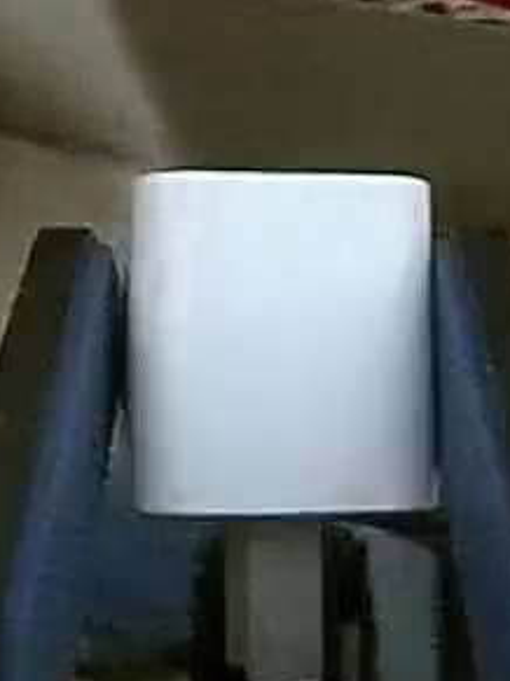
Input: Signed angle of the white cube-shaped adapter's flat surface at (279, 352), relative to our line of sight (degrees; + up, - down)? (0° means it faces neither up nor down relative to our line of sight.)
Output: -1
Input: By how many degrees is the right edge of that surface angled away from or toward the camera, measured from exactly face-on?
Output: Away from the camera by 2°
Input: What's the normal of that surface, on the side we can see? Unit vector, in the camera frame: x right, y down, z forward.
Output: (0.01, 0.01, -1.00)
